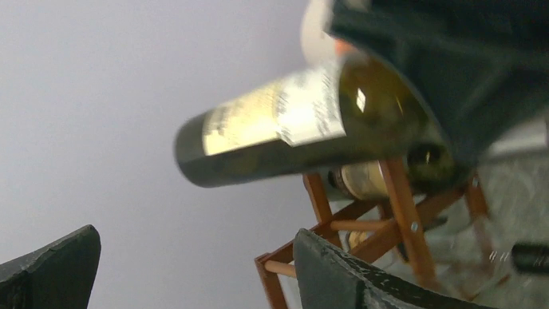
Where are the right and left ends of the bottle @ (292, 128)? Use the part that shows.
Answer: (430, 89) and (176, 160)
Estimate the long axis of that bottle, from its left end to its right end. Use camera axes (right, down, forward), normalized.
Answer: x=0.80, y=-0.17, z=-0.58
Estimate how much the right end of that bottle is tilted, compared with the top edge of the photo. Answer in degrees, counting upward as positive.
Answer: 16
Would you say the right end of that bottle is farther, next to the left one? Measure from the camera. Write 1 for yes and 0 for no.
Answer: 0
